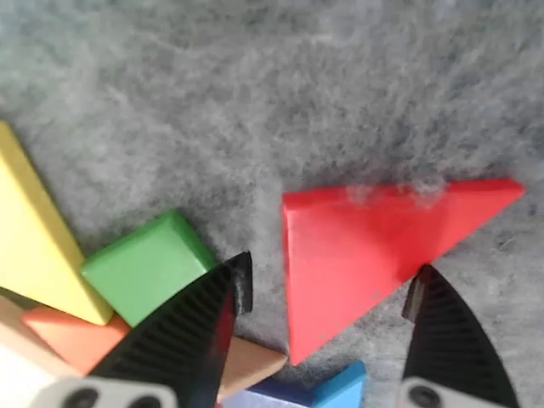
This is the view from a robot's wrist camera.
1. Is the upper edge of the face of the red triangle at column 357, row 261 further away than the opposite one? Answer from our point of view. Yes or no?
no
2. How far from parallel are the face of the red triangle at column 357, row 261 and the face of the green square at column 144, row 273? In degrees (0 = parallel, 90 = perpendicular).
6°
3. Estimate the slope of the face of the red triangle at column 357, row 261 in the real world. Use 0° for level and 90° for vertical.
7°
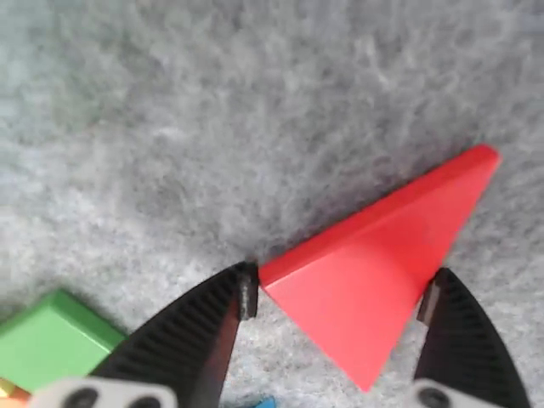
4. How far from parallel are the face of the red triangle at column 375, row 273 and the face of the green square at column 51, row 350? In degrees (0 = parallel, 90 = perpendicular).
4°
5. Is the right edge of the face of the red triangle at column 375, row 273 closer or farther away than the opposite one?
farther away
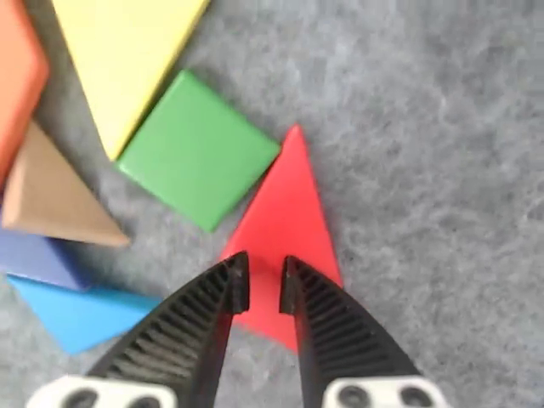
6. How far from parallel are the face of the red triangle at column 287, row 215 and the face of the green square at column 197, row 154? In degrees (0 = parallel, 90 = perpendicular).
1°
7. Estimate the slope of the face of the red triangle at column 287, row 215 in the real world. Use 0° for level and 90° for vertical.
2°
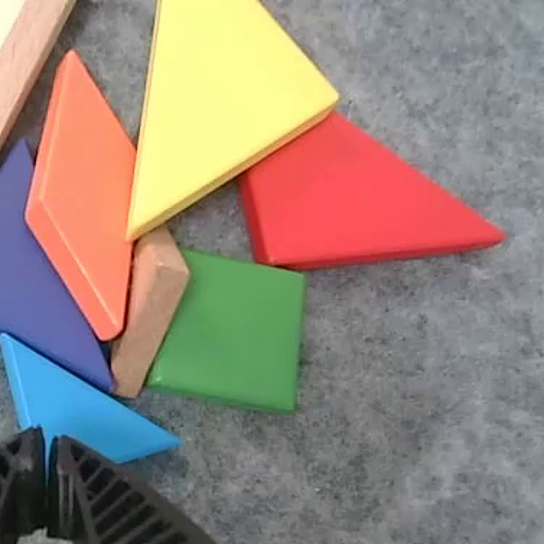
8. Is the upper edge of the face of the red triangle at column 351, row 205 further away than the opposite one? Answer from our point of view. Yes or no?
yes
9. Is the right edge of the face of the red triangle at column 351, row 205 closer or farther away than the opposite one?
farther away
